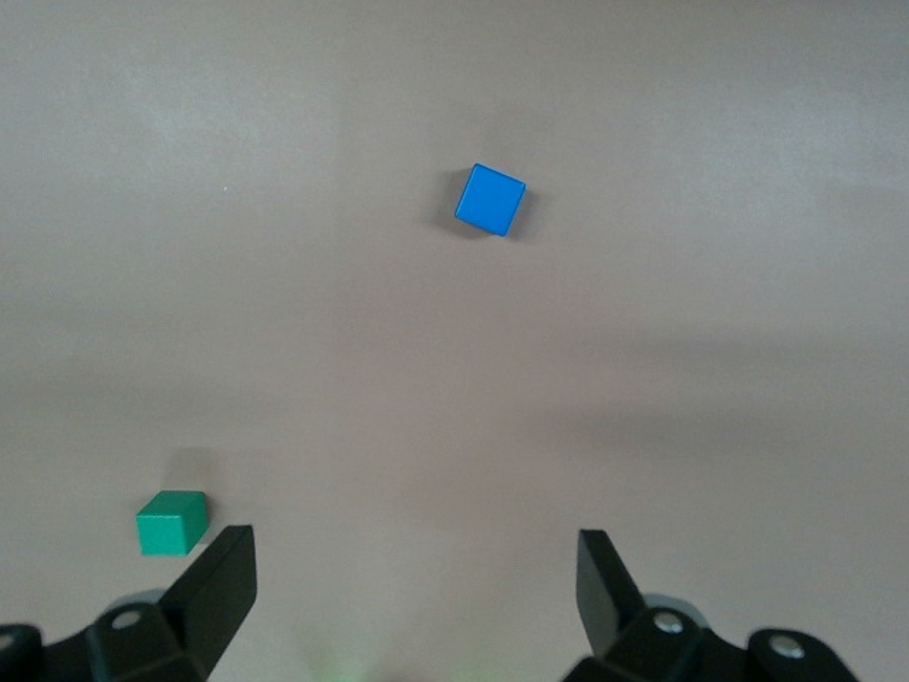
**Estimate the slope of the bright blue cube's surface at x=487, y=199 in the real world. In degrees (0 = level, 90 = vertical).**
3°.

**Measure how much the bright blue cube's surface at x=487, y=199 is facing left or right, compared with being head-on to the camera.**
6° right.

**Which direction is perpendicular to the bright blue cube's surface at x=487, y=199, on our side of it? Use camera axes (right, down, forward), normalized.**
(0.05, 0.24, -0.97)

